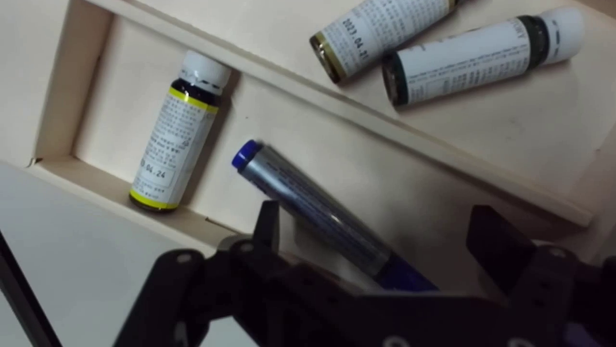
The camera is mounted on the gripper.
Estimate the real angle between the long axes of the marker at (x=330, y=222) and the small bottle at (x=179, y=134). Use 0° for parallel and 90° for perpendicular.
75 deg
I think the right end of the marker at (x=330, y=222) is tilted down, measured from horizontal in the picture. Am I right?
yes
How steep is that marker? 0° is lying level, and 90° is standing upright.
1 deg
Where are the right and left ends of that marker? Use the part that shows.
(x=428, y=302) and (x=240, y=148)
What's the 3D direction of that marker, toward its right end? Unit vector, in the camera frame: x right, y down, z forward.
[0.77, 0.64, 0.03]
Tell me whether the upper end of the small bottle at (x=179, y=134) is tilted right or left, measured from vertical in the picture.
right
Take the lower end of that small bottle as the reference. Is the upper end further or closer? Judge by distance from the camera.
closer
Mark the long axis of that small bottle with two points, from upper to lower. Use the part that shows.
(x=209, y=58) and (x=148, y=210)
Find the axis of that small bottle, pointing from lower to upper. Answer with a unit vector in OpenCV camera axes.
[0.42, -0.90, -0.14]
